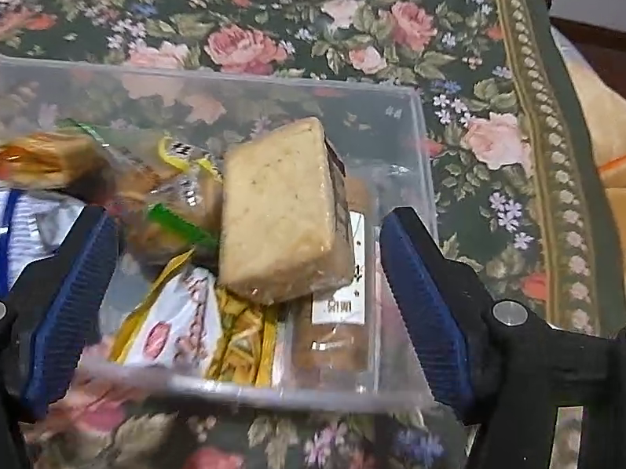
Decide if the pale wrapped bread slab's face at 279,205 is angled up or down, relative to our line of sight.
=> up
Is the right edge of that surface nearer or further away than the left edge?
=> nearer
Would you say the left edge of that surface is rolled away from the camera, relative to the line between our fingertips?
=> yes
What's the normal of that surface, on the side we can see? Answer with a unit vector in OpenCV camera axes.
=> (-0.45, -0.36, -0.82)
